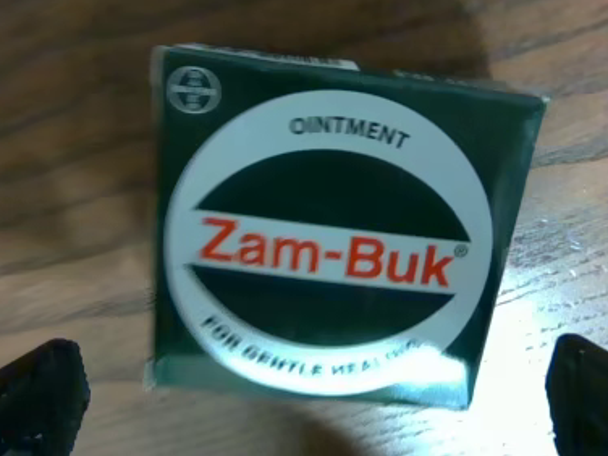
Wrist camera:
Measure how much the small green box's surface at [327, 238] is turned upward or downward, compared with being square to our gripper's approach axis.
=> Up by 13°.
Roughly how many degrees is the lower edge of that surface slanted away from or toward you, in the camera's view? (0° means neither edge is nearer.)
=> Away by 20°.
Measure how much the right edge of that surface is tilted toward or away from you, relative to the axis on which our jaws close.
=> Away by 1°.
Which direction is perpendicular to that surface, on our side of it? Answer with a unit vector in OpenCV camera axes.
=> (0.02, 0.32, -0.95)
